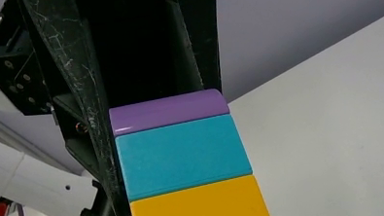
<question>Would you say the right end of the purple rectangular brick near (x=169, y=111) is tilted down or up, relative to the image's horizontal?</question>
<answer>up</answer>
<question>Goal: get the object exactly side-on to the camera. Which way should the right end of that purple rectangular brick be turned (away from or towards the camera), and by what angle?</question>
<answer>turn it 6 degrees towards the camera</answer>
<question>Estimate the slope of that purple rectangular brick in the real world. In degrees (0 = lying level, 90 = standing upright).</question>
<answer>31 degrees</answer>
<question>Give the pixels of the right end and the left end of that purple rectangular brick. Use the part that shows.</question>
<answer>(x=227, y=99) and (x=111, y=123)</answer>
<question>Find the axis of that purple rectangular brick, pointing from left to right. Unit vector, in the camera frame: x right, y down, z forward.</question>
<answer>[0.97, -0.20, 0.16]</answer>
